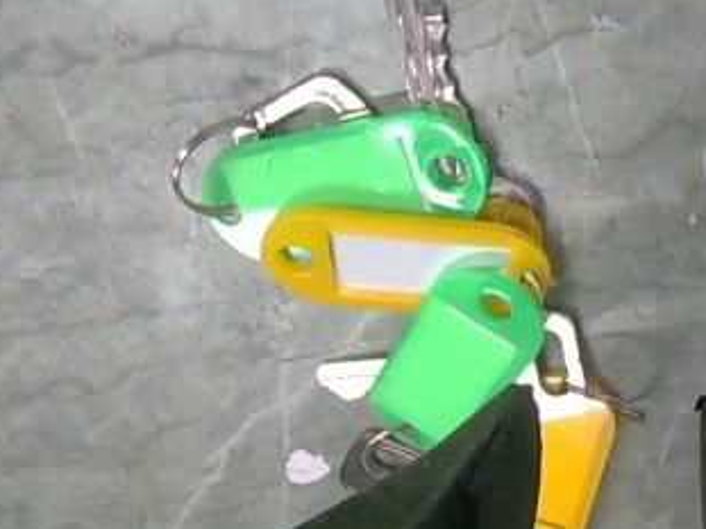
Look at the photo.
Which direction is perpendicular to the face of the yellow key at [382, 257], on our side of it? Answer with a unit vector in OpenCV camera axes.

x=-0.24, y=0.62, z=-0.75

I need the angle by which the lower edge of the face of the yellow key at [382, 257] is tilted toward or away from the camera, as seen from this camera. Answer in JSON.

{"direction": "away", "degrees": 39}

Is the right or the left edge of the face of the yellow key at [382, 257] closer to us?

Right

